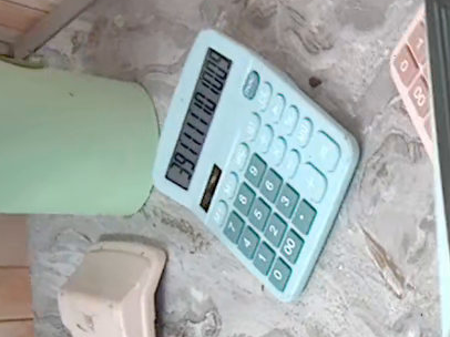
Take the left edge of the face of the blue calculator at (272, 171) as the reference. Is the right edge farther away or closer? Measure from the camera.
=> closer
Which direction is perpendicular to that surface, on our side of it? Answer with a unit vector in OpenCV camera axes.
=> (-0.78, 0.02, -0.63)
